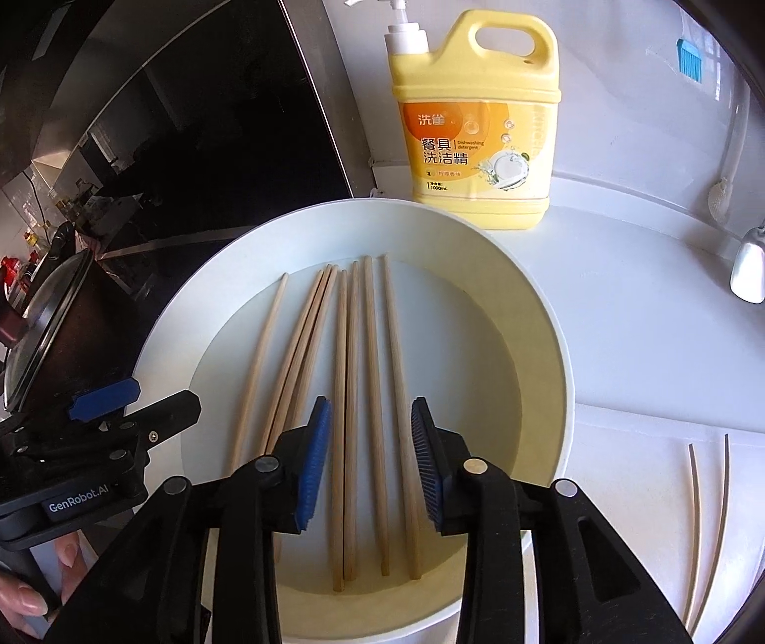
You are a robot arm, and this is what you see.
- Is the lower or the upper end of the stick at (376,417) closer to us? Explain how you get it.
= Ends: upper (367,256); lower (385,575)
Axis, lower to upper (right, down, forward): [-0.07, -0.83, 0.56]
Result: Lower.
